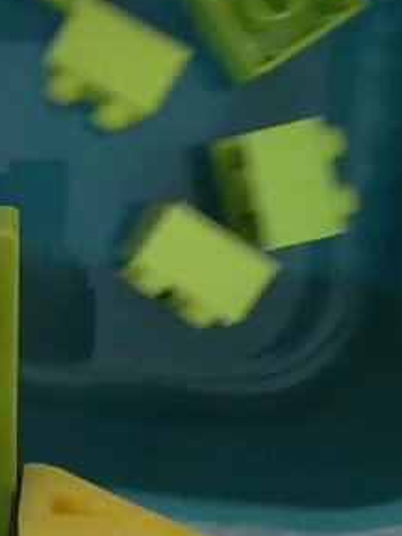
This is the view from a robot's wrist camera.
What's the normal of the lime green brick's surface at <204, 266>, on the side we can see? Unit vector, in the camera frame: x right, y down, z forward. [0.24, 0.09, -0.97]
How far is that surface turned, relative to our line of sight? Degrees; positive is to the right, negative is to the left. 14
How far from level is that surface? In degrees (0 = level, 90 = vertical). 1 degree
